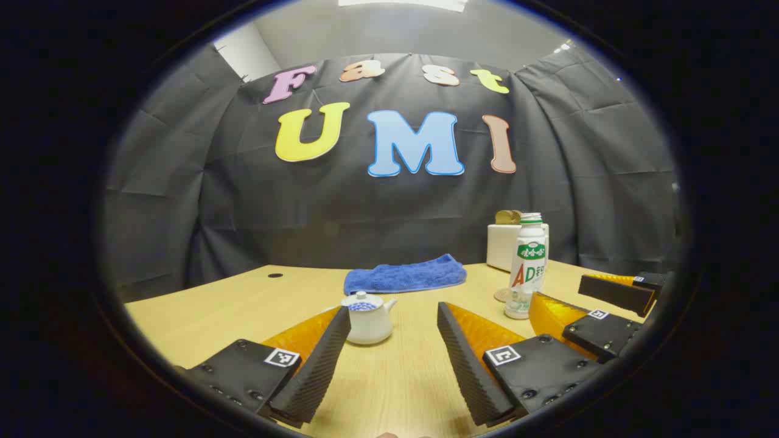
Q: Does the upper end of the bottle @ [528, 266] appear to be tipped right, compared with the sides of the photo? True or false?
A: True
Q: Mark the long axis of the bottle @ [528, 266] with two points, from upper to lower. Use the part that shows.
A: [534, 213] and [513, 318]
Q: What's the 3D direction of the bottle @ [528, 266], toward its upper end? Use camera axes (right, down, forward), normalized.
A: [0.05, -1.00, 0.00]
